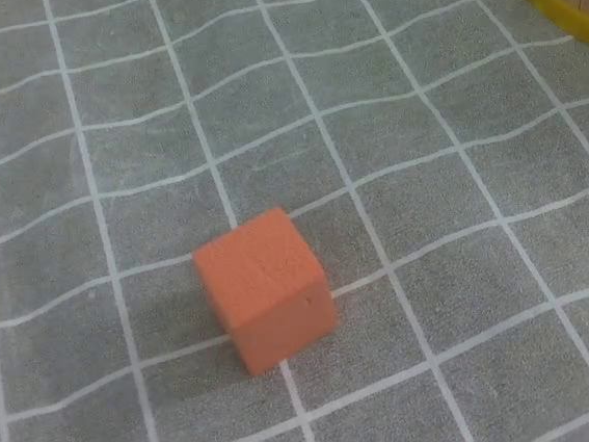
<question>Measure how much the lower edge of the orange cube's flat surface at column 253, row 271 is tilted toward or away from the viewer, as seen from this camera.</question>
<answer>Toward the viewer by 32°.</answer>
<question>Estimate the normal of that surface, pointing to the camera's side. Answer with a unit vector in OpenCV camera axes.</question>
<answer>(-0.11, -0.57, -0.81)</answer>
